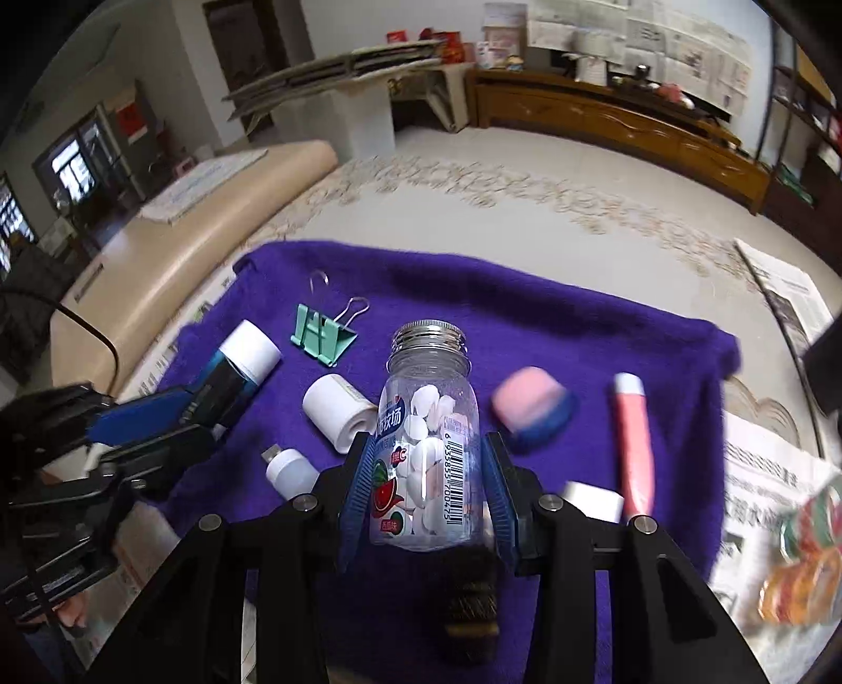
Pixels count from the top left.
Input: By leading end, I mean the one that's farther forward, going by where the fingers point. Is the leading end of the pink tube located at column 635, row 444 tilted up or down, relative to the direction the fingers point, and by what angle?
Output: 44° up
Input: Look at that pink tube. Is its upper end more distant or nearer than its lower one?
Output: More distant
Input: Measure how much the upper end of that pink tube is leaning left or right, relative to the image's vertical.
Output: 5° left
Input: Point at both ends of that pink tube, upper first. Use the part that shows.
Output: column 624, row 372 and column 638, row 517
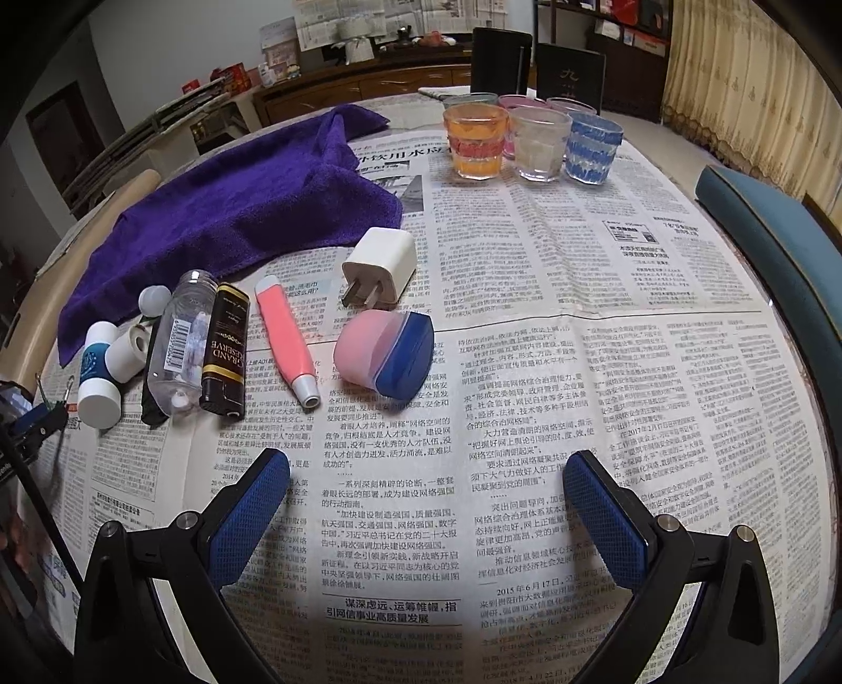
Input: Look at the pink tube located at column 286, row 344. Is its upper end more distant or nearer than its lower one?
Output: More distant
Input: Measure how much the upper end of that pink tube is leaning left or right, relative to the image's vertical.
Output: 21° left
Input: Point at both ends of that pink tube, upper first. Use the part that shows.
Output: column 263, row 277 and column 314, row 409
